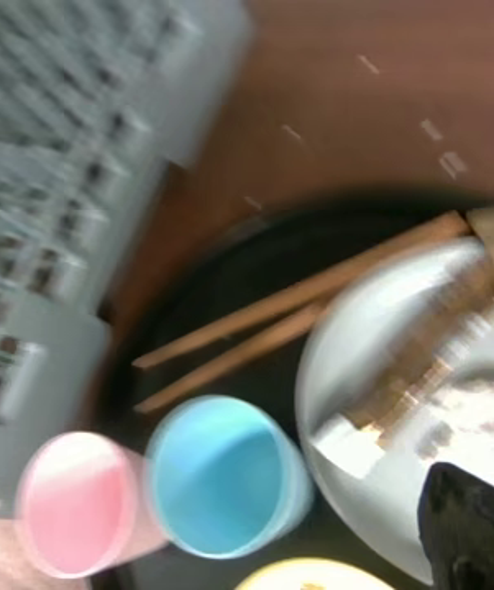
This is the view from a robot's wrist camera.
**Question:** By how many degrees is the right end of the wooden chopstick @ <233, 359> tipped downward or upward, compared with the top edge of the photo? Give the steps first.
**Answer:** Ends: right <330, 305>; left <137, 412>
Result: 29 degrees upward

